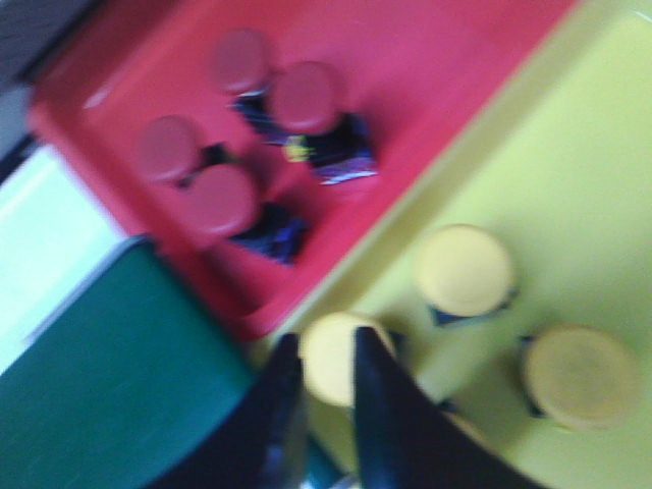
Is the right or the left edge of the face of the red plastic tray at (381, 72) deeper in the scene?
Left
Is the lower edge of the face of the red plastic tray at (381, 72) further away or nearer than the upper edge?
Nearer
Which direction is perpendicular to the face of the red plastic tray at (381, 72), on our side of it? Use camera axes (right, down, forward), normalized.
[-0.25, -0.27, -0.93]
